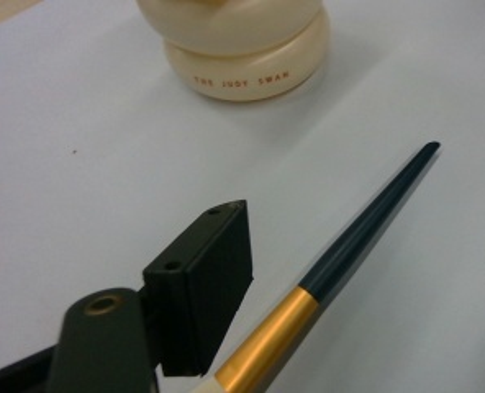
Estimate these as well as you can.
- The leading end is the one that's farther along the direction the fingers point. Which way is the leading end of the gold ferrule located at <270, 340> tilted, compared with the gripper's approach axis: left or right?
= right
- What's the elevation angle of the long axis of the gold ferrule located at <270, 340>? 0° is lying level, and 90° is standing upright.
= 2 deg
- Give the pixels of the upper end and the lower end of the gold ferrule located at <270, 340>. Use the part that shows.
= <311, 296> and <224, 389>
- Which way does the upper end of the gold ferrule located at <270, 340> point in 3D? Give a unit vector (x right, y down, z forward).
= x=0.74, y=-0.64, z=0.21
